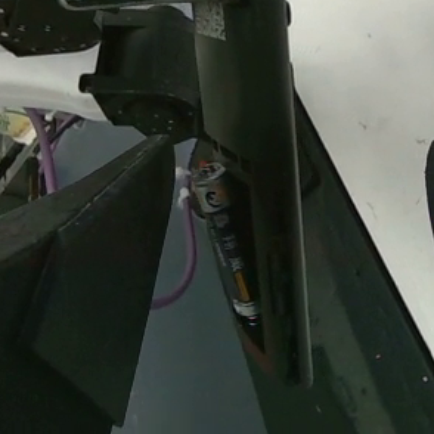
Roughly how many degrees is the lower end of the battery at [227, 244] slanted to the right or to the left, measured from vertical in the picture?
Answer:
To the right by 16°.
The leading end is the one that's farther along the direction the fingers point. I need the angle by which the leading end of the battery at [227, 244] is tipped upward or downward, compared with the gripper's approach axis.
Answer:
Upward by 53°.
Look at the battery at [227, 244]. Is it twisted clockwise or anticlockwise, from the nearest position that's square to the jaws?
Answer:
Anticlockwise.
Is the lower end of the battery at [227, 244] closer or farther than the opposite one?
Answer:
Farther.
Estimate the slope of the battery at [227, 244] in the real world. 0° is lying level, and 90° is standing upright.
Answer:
38°.
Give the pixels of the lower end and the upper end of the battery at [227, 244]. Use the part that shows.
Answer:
[252, 328] and [204, 164]
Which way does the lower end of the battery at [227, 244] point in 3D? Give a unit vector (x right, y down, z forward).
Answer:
[0.27, 0.88, 0.39]
